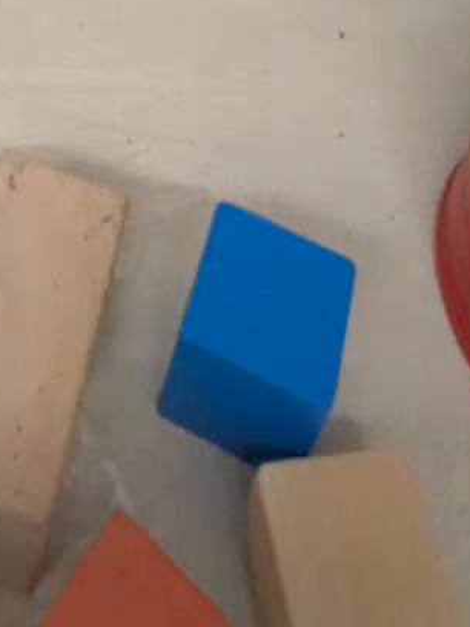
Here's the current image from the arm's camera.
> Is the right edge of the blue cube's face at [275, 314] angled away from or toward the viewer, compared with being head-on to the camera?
Away.
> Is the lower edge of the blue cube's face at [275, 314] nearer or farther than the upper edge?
Nearer.
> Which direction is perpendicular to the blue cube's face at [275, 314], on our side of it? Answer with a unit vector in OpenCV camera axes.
(0.22, -0.43, -0.87)
